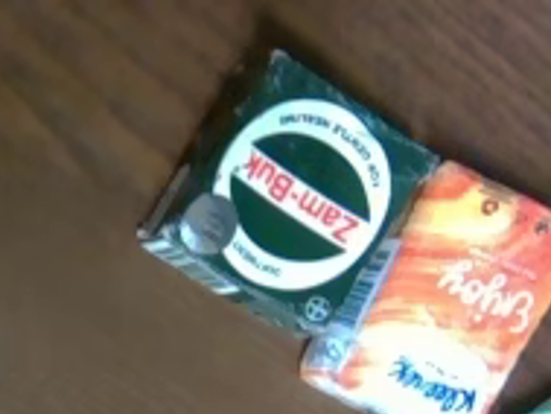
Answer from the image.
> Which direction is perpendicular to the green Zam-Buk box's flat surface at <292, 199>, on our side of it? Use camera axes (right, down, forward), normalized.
x=0.47, y=-0.04, z=-0.88
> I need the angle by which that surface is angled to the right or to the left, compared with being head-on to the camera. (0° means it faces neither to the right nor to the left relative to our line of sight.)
right by 29 degrees
